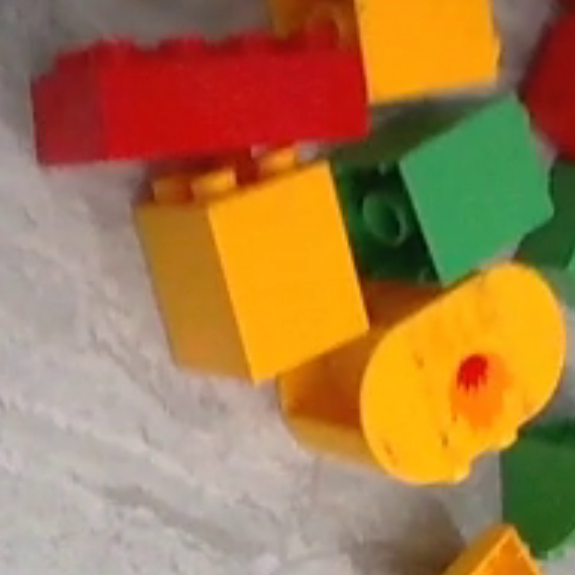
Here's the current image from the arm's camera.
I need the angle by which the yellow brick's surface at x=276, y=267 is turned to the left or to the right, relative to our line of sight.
Right by 35 degrees
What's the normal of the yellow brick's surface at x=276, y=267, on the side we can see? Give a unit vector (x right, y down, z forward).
(0.58, 0.05, -0.81)
